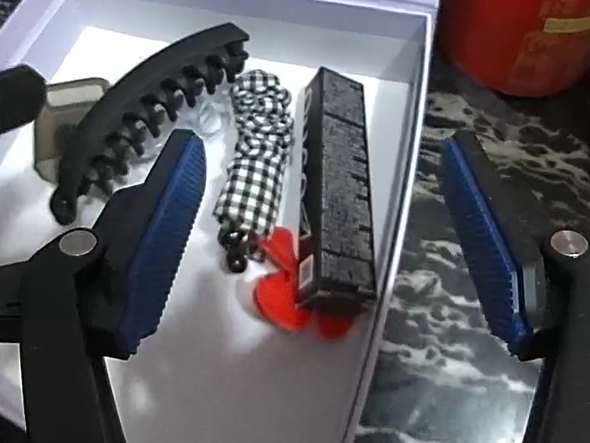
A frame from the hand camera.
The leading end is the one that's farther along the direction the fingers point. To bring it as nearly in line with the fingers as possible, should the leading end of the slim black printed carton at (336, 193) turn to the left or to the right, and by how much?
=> 0 degrees
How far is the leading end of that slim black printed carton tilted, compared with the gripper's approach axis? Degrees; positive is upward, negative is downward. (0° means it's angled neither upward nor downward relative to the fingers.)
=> 20
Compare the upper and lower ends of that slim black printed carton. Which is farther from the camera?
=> upper
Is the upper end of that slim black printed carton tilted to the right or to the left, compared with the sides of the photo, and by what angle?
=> 1 degree left
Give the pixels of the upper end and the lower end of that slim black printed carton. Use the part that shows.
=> (333, 67) and (338, 318)
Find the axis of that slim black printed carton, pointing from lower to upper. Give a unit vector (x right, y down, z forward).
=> (0.04, -0.86, 0.52)
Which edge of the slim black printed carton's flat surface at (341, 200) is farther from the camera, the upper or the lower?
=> upper
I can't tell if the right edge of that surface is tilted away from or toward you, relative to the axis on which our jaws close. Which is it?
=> away
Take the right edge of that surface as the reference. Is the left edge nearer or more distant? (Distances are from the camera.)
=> nearer
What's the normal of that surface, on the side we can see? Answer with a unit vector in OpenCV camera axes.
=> (0.49, -0.43, -0.76)
